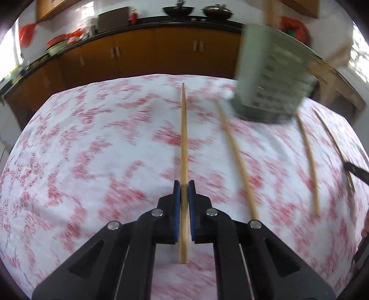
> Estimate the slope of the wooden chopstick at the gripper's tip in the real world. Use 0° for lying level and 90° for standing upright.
0 degrees
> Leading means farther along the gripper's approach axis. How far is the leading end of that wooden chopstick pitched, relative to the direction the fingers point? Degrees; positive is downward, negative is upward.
-36
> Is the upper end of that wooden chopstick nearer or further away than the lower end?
further away
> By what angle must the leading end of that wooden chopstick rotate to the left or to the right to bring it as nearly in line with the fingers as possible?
0 degrees
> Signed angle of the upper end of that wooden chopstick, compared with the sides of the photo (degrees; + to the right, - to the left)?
0
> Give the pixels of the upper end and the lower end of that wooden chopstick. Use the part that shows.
(183, 82) and (184, 263)
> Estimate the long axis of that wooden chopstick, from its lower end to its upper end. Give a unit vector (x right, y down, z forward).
[-0.01, -0.78, 0.62]
